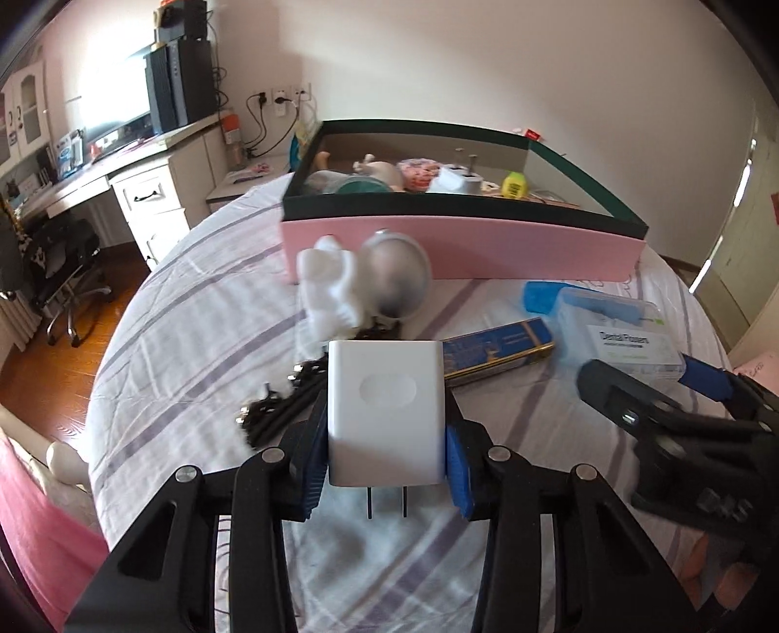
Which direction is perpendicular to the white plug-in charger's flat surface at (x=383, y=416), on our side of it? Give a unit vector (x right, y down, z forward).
[0.05, -0.30, -0.95]
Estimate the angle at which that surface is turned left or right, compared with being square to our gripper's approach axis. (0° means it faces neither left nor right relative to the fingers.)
Right by 1°
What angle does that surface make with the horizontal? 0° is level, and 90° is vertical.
26°
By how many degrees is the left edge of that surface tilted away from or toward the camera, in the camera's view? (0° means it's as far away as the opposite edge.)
Toward the camera by 2°
